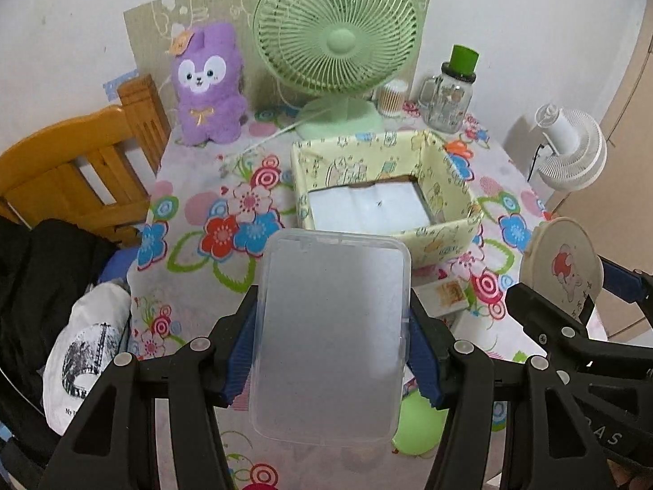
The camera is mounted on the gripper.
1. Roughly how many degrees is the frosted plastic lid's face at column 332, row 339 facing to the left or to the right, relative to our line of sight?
0 deg.
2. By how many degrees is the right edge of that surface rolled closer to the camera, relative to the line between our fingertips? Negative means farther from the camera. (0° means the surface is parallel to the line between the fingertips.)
1
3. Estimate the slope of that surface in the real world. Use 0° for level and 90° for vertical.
14 deg.
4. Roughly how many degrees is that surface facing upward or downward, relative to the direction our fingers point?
37 deg up.
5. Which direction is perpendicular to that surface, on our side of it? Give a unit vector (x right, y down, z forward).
x=-0.01, y=-0.29, z=-0.96
